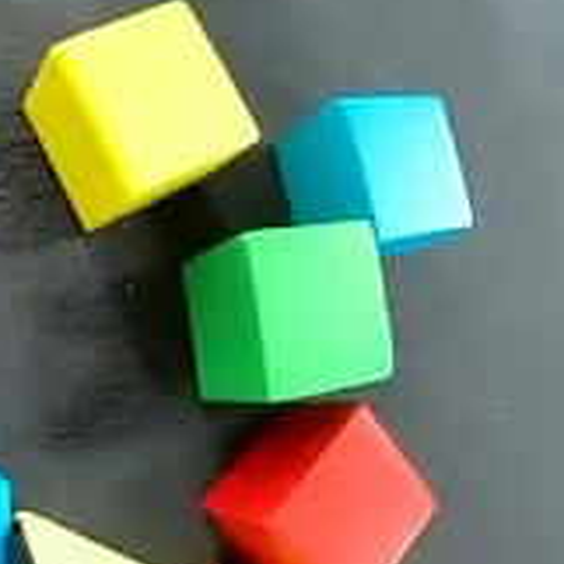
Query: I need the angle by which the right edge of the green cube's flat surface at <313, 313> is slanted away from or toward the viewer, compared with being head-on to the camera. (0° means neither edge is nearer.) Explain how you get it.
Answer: Normal (right, down, forward): [0.50, -0.14, -0.85]
Result: Away by 33 degrees
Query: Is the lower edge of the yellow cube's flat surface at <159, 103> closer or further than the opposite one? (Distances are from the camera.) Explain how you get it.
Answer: Normal (right, down, forward): [0.51, -0.15, -0.84]
Result: Closer
